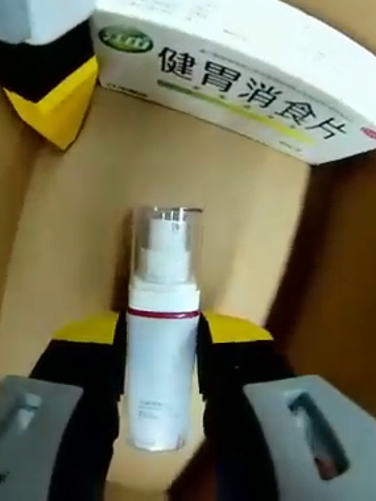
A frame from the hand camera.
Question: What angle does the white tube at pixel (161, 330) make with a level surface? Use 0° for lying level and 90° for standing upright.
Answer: 5 degrees

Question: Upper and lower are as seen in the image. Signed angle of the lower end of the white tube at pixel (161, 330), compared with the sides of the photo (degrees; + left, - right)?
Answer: 3

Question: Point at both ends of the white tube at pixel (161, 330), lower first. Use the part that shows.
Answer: (153, 450) and (167, 207)

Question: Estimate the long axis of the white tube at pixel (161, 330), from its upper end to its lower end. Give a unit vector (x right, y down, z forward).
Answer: [-0.03, 1.00, 0.05]

